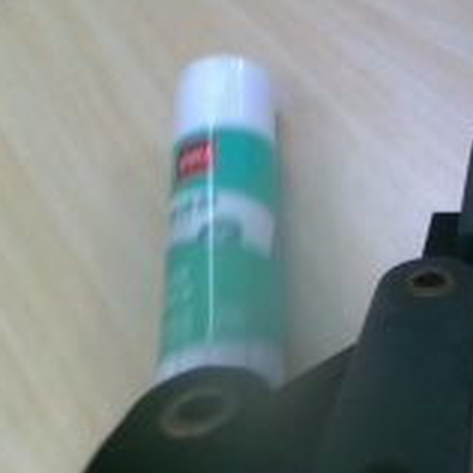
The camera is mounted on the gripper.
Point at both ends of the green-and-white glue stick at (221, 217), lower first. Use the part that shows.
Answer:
(217, 388) and (226, 54)
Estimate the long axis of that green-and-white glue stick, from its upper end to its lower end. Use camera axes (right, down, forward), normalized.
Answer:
[0.01, 0.86, -0.51]
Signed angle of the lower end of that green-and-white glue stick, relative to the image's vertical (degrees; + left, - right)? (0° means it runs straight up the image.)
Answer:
2
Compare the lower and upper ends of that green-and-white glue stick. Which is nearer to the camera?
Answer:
lower
